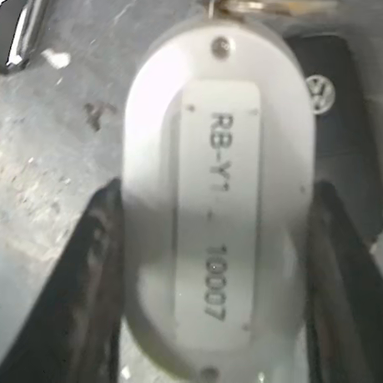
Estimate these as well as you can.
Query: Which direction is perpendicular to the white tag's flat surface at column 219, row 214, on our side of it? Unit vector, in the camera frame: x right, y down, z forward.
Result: [-0.09, 0.46, -0.88]
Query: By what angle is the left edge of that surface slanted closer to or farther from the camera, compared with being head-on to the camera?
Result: Farther by 3°.
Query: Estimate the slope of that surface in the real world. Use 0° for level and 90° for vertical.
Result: 14°.
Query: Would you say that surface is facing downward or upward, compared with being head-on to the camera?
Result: Down.
